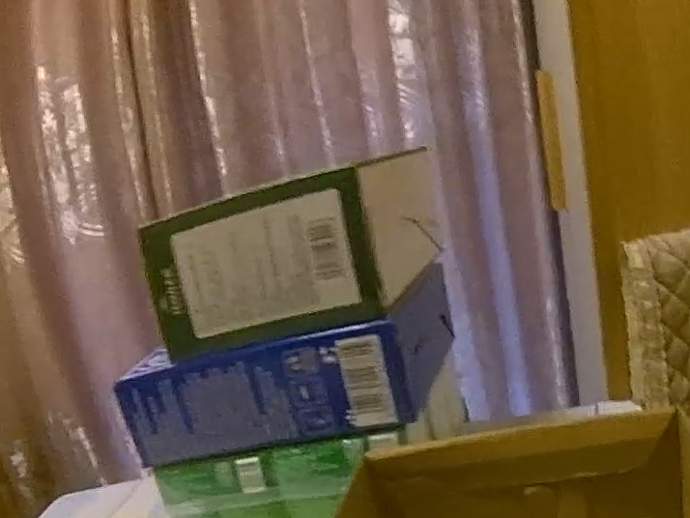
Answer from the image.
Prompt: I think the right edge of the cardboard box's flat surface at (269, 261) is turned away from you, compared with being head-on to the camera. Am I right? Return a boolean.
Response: false

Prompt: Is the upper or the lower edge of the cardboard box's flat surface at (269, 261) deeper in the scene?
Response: lower

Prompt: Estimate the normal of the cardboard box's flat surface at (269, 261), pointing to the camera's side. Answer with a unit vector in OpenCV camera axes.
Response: (-0.29, 0.21, -0.94)

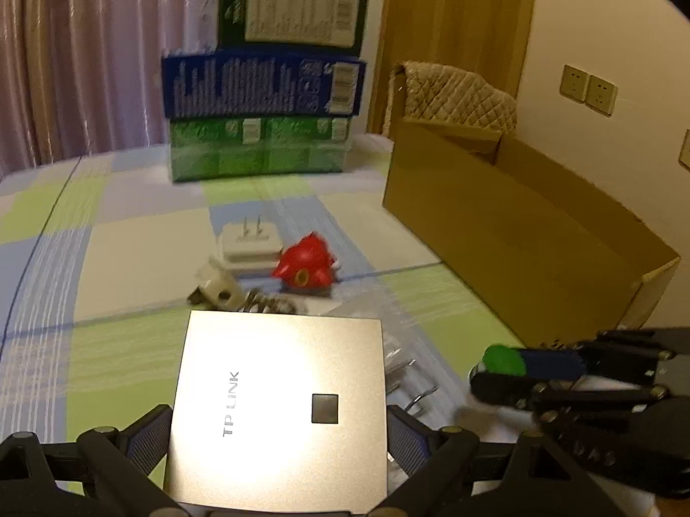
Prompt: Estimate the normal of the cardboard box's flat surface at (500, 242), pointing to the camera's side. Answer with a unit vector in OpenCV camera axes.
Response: (-0.88, 0.18, -0.45)

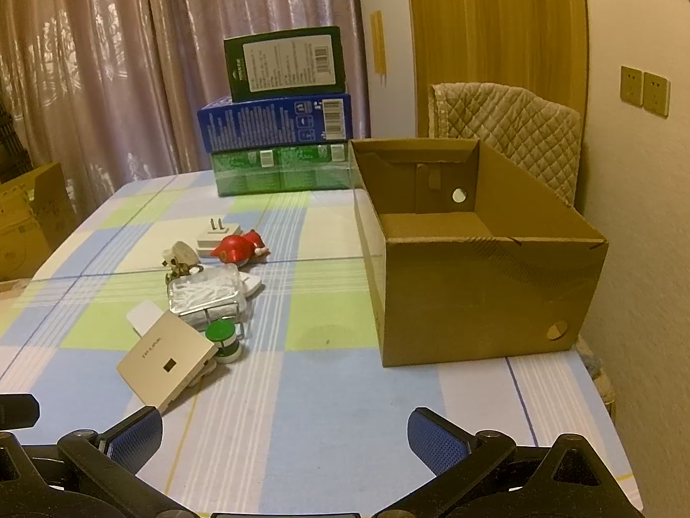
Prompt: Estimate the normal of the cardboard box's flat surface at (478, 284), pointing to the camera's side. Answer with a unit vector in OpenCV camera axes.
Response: (0.05, 0.50, -0.86)

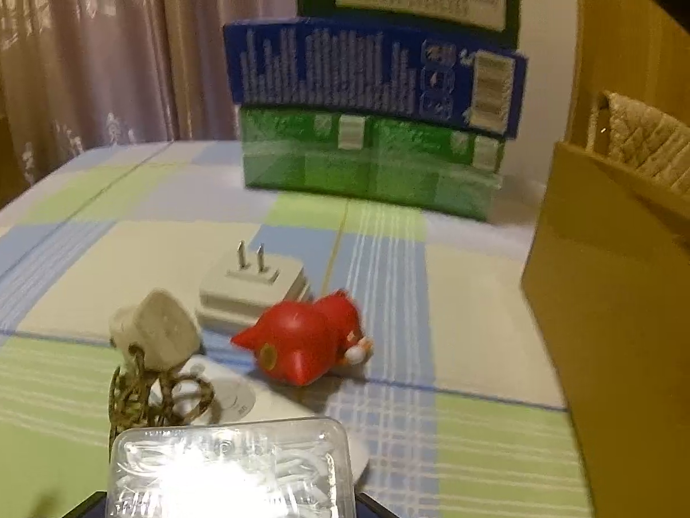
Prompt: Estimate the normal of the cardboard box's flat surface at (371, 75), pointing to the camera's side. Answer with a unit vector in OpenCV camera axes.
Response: (-0.10, 0.50, -0.86)

